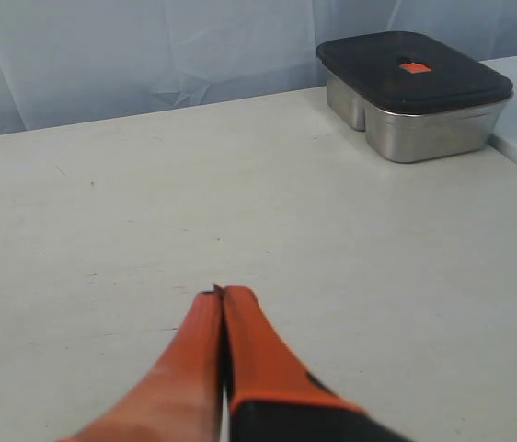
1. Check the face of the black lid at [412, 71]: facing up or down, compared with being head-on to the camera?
Up
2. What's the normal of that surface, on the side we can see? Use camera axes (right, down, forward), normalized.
x=-0.05, y=-0.78, z=-0.62
